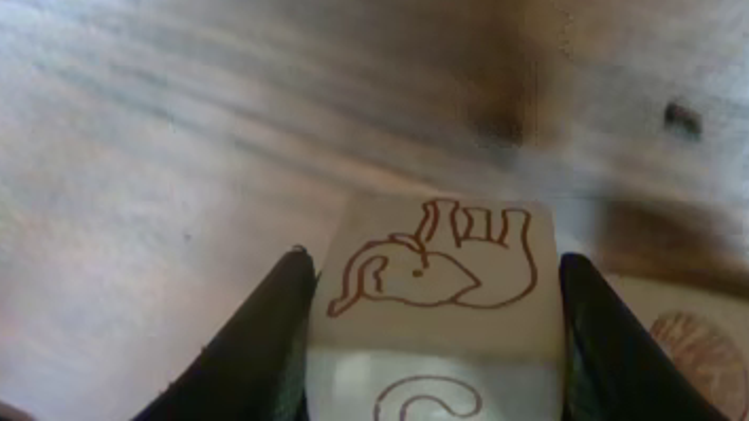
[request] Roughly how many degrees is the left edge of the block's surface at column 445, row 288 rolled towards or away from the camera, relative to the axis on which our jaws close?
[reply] 0 degrees
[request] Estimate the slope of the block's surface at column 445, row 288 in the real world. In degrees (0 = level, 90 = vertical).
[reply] 78 degrees
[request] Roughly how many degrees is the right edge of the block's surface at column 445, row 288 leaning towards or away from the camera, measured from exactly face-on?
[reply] 0 degrees
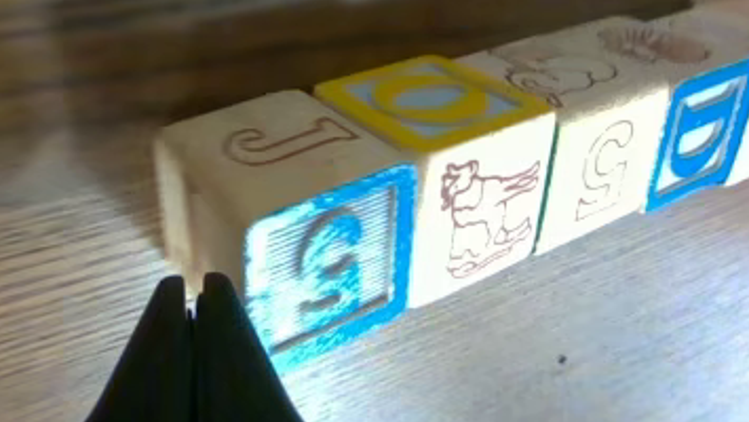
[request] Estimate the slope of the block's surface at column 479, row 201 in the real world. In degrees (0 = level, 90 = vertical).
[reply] 2 degrees
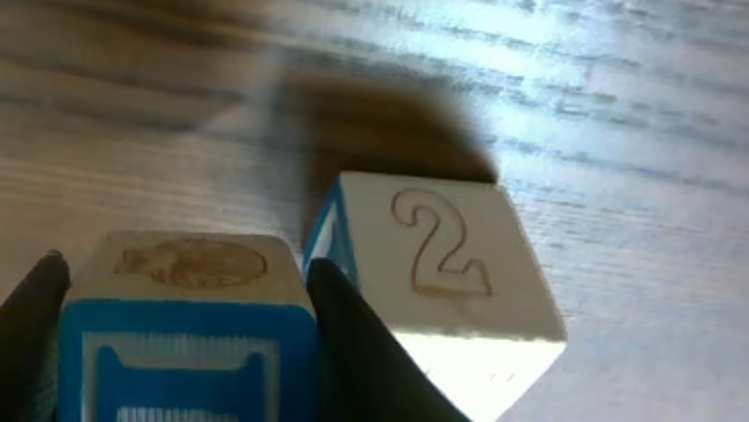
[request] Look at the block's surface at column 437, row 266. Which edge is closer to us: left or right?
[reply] the left edge
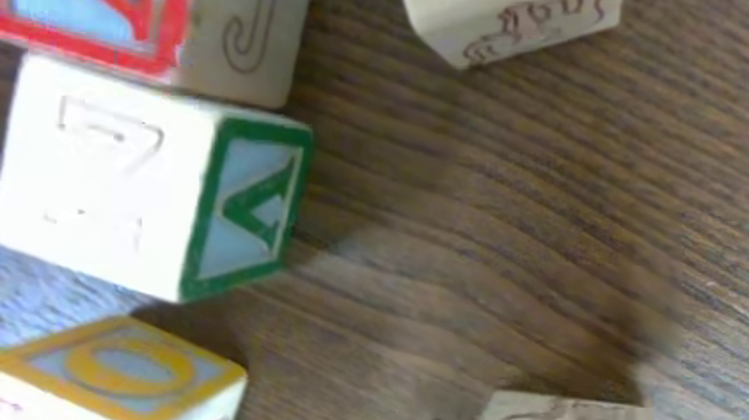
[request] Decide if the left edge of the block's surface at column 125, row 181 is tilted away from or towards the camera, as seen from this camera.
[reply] away from the camera
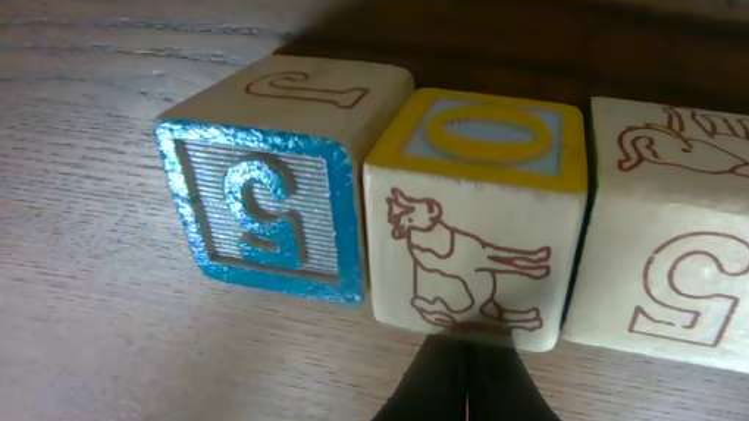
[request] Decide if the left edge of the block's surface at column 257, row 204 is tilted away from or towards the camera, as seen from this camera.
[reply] away from the camera
